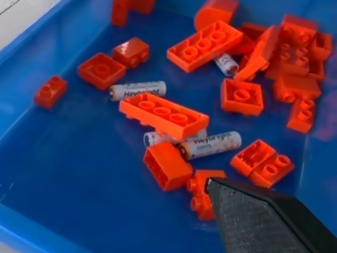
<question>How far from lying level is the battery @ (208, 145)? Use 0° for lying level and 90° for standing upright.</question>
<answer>1°.</answer>
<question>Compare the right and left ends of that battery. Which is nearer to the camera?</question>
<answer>Left.</answer>
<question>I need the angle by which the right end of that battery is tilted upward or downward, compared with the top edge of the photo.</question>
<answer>Up by 12°.</answer>
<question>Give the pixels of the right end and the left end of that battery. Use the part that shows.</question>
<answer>(241, 139) and (178, 152)</answer>
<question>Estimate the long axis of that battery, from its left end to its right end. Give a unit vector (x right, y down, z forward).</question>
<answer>(0.85, -0.16, 0.50)</answer>
